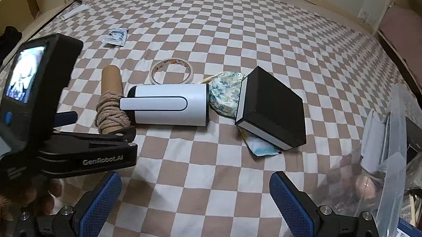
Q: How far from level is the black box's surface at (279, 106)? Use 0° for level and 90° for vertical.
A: 20 degrees
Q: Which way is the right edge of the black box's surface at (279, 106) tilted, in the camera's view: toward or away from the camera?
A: away
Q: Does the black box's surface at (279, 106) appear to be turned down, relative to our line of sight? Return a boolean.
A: false
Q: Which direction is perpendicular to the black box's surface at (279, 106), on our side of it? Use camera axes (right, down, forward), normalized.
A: [0.39, -0.36, -0.85]
